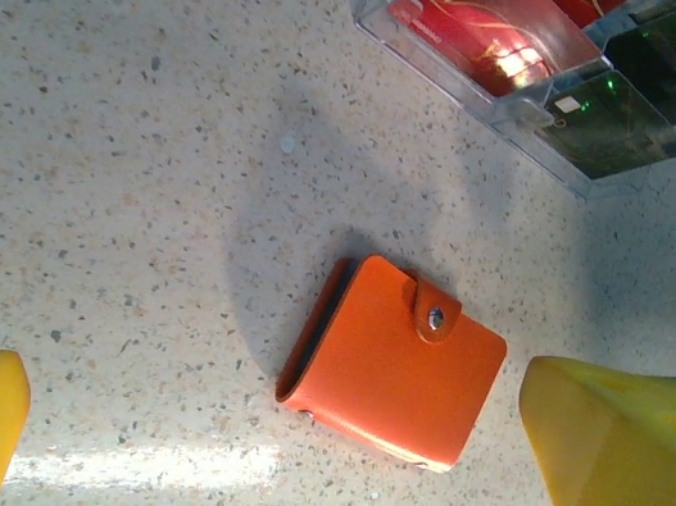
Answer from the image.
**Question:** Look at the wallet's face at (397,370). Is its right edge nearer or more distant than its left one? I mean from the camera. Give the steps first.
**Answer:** Normal (right, down, forward): (0.54, 0.10, -0.84)
Result: more distant

